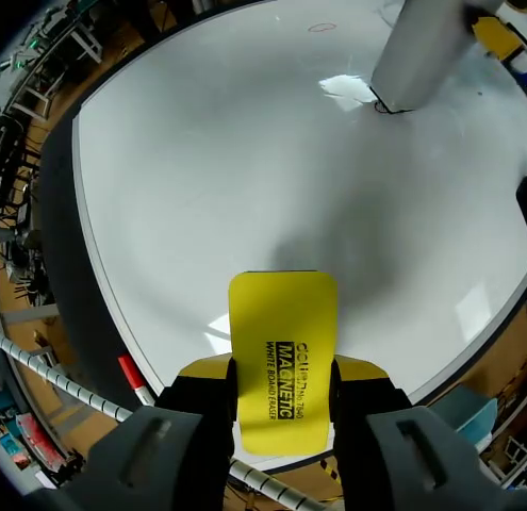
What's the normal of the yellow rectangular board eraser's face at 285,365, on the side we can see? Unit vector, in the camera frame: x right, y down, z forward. [-0.10, -0.13, -0.99]
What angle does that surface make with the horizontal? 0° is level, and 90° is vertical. 5°
